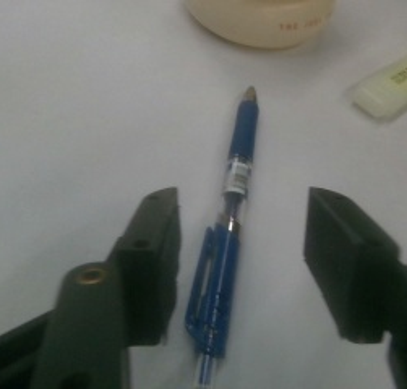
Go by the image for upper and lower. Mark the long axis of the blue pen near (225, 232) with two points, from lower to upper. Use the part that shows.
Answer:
(193, 387) and (254, 88)
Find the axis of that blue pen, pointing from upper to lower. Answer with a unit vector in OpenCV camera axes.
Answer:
(-0.21, 0.83, -0.51)
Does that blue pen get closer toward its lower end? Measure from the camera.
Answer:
Yes.
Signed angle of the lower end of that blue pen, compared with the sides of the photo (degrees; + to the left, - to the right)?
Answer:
12
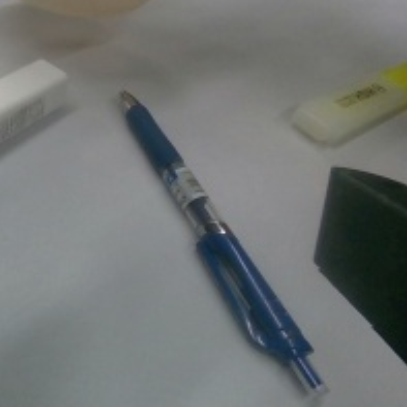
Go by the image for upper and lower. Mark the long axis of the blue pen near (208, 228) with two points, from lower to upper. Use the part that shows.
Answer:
(311, 395) and (124, 91)
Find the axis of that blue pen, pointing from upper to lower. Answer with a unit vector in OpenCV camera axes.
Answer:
(0.46, 0.77, -0.44)
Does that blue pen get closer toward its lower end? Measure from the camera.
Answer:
Yes.
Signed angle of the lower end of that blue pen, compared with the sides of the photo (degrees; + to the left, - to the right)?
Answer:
-32
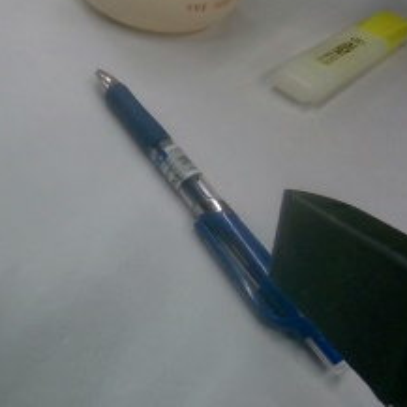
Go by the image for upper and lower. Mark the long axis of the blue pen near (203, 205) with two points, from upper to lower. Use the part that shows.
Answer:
(101, 68) and (329, 376)
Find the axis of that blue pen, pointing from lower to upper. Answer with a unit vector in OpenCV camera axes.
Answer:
(-0.54, -0.77, 0.33)
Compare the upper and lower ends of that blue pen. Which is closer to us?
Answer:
The lower end.
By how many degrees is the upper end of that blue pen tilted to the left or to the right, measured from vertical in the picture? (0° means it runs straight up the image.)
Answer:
To the left by 37°.
